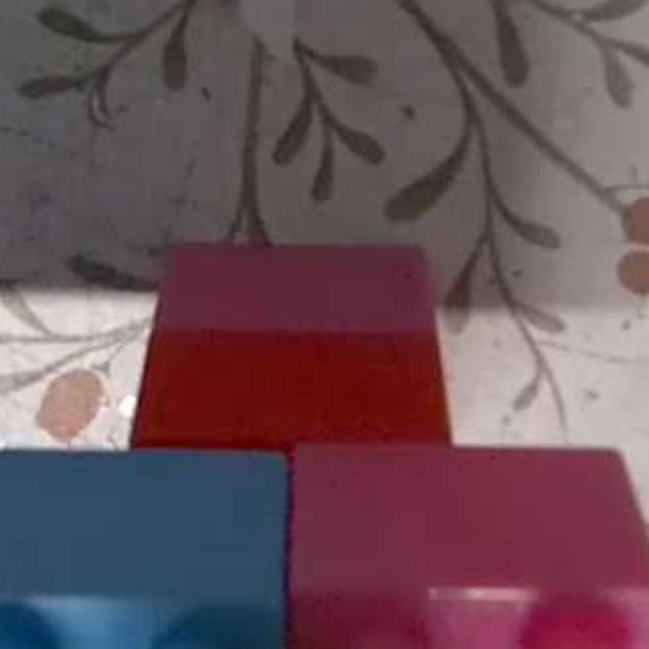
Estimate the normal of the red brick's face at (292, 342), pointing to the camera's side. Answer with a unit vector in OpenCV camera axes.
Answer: [-0.02, -0.85, -0.53]
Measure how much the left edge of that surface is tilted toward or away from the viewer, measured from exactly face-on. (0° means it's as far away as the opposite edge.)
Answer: 3° away from the viewer
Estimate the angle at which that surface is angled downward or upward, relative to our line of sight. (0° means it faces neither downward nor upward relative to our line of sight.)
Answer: 57° upward
